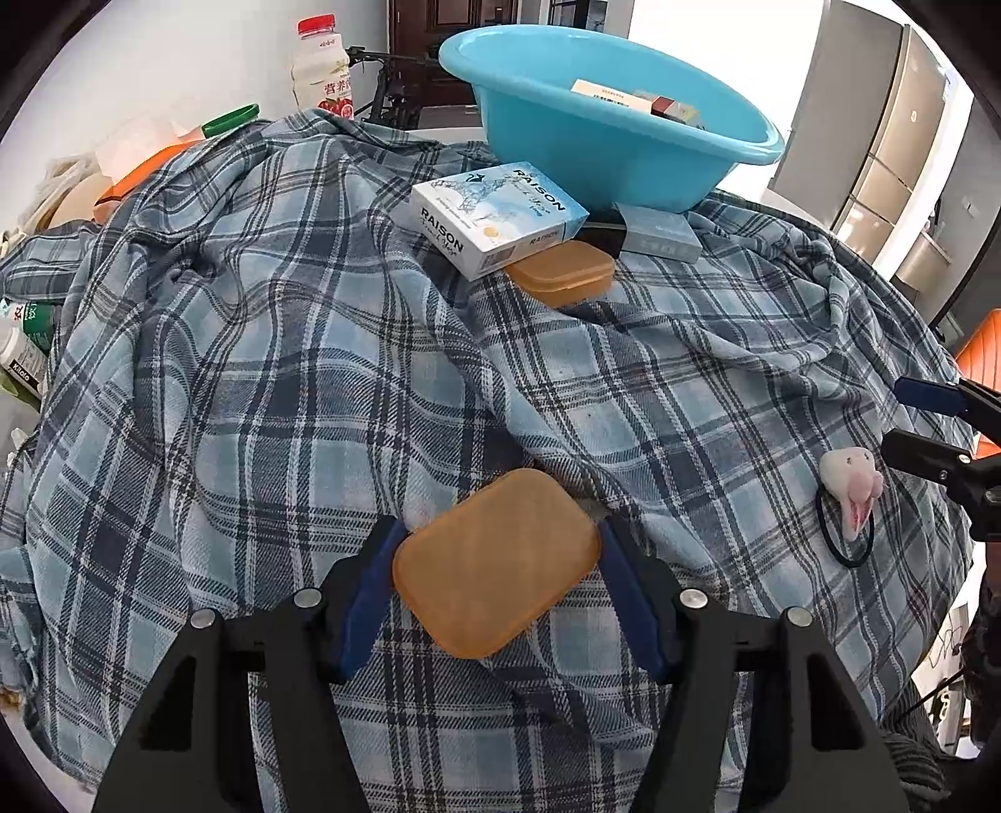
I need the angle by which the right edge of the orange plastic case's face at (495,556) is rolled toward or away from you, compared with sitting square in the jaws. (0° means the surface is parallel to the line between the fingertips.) away by 5 degrees
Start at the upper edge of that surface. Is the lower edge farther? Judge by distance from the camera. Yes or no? no
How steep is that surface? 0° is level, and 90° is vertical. 8 degrees
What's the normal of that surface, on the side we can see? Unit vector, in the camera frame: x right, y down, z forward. [0.10, -0.67, -0.74]
